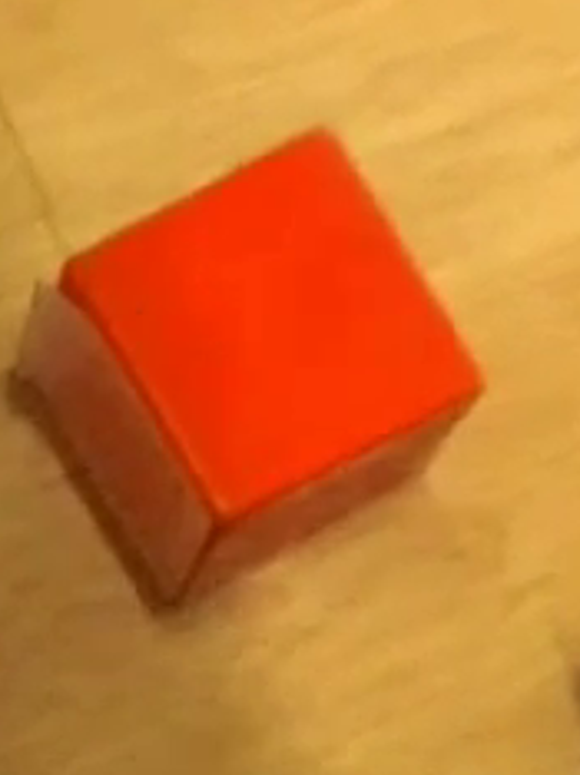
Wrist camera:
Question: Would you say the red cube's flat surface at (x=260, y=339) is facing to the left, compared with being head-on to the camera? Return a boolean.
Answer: False

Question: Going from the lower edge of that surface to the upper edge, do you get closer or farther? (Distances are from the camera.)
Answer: Farther

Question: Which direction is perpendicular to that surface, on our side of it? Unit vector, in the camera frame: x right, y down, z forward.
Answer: x=0.24, y=-0.39, z=-0.89

